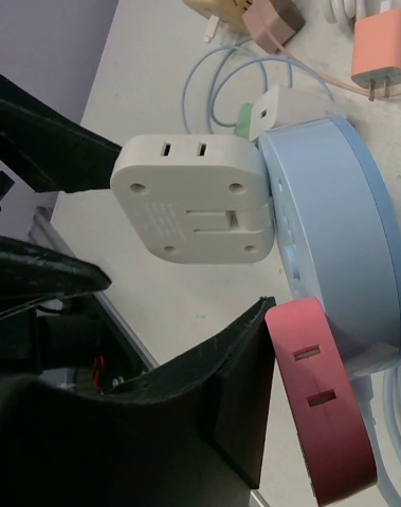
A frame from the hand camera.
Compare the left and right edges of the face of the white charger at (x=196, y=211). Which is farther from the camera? left
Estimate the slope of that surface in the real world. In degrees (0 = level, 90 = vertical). 64°
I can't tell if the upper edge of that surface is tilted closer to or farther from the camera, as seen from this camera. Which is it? closer
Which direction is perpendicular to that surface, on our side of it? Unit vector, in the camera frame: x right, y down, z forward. [-0.20, 0.78, -0.59]
